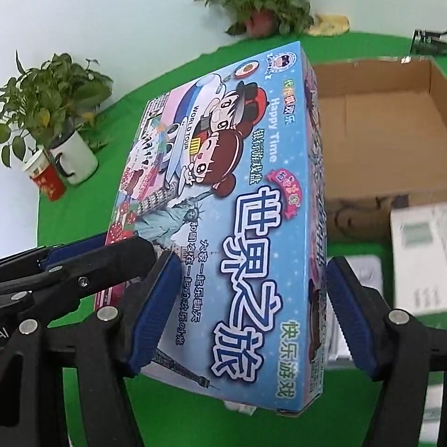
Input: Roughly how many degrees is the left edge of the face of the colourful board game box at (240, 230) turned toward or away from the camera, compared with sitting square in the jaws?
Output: Away by 28 deg
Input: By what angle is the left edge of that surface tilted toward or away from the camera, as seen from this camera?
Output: Away by 32 deg
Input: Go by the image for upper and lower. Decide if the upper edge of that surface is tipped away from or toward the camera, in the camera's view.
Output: Away
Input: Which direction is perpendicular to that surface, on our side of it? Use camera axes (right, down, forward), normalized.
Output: (-0.55, -0.32, -0.77)
